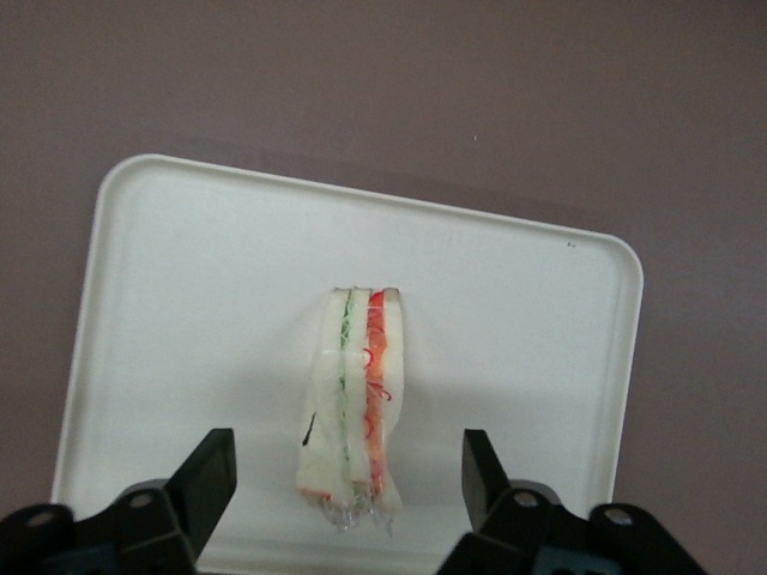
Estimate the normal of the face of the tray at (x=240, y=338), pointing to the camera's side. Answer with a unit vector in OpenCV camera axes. [0.12, -0.01, -0.99]
